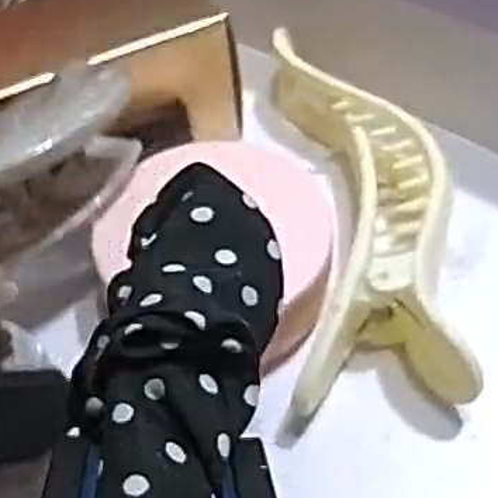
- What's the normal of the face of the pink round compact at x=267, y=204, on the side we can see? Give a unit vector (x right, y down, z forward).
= [-0.06, -0.63, -0.78]
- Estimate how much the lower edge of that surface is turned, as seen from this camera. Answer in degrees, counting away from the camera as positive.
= -42
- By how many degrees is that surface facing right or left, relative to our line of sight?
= Left by 3°.
